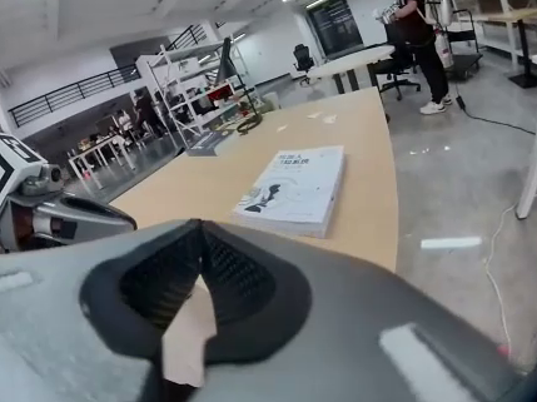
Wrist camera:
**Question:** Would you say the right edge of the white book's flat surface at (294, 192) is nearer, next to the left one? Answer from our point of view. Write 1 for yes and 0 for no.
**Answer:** 1

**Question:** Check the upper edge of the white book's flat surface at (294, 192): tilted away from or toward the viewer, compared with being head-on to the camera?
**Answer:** Away from the viewer.

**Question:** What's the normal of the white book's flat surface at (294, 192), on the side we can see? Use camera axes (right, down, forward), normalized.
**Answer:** [-0.29, -0.73, -0.62]

